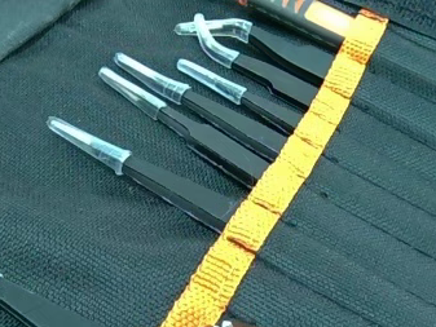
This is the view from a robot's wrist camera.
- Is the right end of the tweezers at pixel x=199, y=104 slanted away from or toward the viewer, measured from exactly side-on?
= Toward.
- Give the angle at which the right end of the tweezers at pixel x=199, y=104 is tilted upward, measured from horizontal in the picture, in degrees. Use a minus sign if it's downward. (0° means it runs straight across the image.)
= -28
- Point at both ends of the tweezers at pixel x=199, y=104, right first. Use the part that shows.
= x=281, y=149 and x=114, y=58
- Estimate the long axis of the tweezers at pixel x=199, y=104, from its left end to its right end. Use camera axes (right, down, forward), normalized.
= x=0.86, y=0.47, z=-0.18
